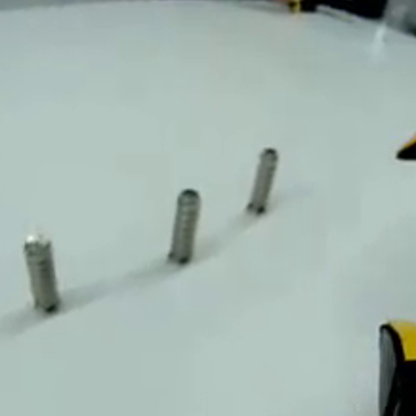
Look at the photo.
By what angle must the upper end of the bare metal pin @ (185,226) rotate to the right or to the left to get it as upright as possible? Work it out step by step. Ends: upper (191,189); lower (179,262)
Axis, lower to upper (right, down, forward): (0.15, -0.79, -0.60)
Up: (0.14, -0.78, -0.61)
Result: 0°
